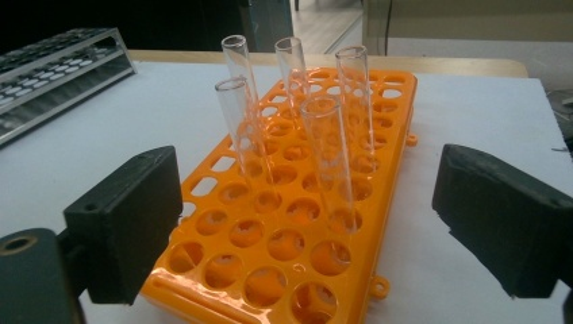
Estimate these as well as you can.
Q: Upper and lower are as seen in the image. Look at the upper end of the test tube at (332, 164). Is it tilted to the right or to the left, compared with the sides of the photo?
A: Left
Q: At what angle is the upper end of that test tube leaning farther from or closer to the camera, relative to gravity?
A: 13 degrees farther
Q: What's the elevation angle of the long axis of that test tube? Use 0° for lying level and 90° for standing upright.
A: 75 degrees
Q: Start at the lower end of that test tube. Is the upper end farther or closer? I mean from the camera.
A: Closer
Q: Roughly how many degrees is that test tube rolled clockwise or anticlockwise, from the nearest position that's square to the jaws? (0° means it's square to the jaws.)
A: 14 degrees anticlockwise
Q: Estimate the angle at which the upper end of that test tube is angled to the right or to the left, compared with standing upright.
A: 8 degrees left
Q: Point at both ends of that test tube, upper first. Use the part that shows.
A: (318, 95) and (345, 233)
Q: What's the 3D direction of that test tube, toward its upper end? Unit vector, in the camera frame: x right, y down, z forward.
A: (-0.24, -0.87, -0.44)
